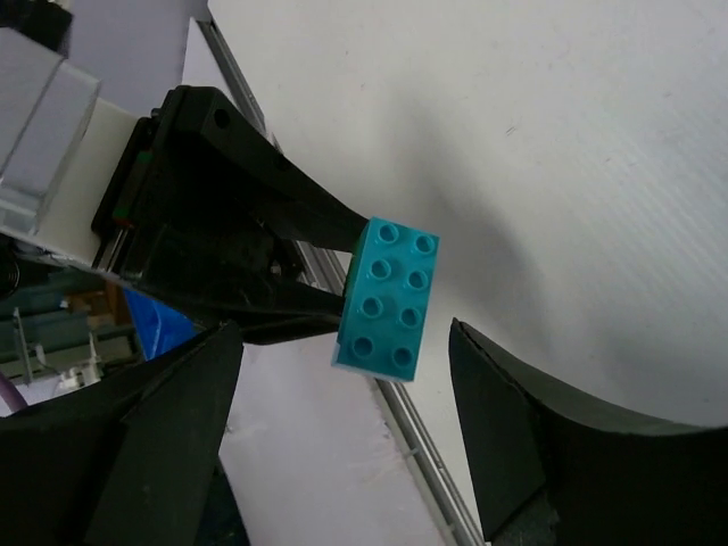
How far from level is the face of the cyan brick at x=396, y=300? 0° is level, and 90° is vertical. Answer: 65 degrees
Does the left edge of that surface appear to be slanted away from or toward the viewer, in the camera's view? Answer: toward
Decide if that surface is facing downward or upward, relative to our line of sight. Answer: up
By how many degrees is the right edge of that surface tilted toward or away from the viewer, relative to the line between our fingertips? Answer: 7 degrees away
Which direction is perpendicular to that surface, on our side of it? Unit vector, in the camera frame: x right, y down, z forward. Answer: [0.12, -0.25, -0.96]
